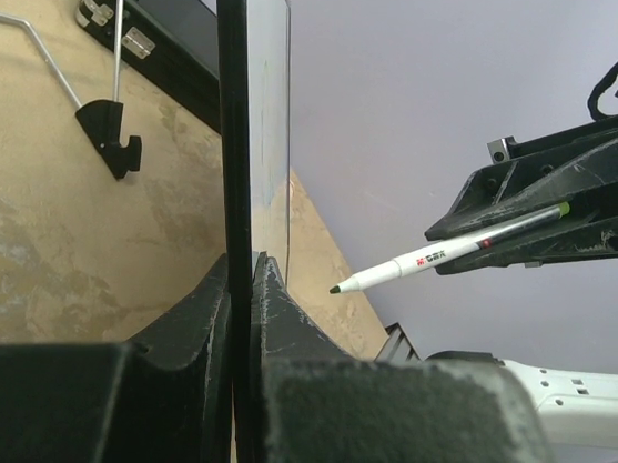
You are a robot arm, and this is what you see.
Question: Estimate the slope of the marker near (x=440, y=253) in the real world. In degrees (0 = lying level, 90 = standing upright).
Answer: 54°

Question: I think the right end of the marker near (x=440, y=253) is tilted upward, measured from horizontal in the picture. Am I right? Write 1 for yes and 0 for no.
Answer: 1

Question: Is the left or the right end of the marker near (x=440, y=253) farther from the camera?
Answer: right

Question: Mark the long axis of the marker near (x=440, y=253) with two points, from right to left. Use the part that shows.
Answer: (x=570, y=207) and (x=330, y=292)

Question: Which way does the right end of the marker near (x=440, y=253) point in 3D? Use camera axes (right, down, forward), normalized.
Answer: (0.93, -0.30, 0.20)

